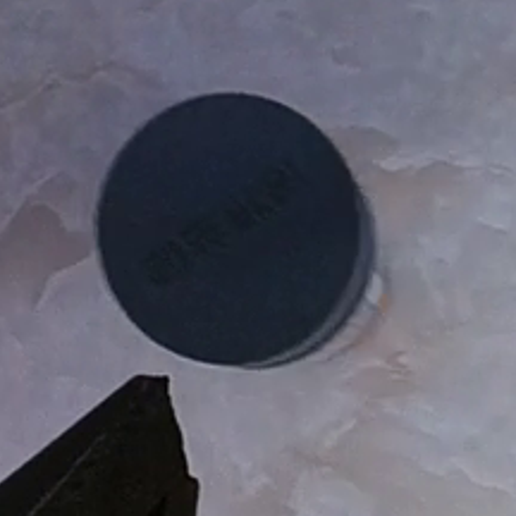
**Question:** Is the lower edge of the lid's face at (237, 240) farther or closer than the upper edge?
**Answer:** closer

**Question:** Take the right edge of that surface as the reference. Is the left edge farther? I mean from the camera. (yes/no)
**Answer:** yes

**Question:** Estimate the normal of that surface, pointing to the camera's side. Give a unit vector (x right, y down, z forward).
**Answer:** x=-0.19, y=-0.12, z=-0.98

